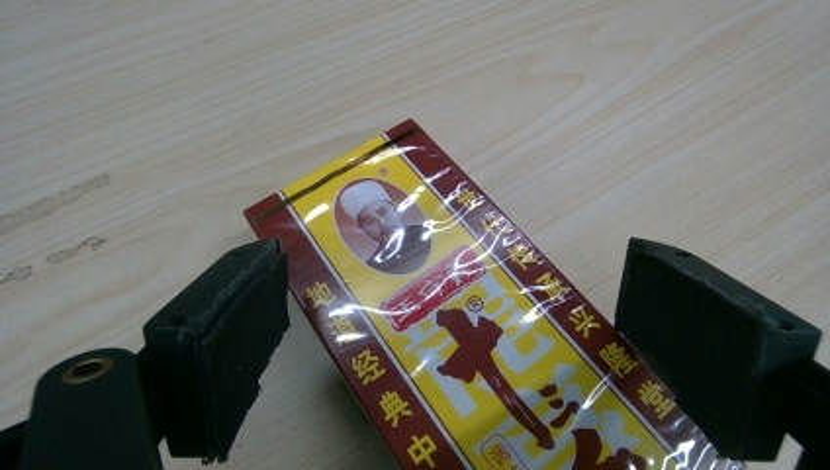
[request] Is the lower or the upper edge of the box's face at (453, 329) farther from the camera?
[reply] the upper edge
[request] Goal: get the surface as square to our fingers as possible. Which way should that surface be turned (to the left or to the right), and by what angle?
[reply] turn it to the right by 2°
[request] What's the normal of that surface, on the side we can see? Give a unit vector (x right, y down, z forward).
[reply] x=-0.03, y=-0.44, z=-0.90
